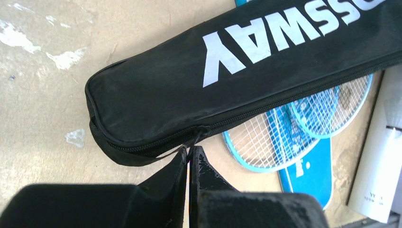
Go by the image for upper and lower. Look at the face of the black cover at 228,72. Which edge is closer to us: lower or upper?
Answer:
lower
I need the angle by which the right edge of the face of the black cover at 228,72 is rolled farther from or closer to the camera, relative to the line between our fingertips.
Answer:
farther by 4°
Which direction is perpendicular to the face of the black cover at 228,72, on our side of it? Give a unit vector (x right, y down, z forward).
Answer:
(0.06, -0.47, -0.88)
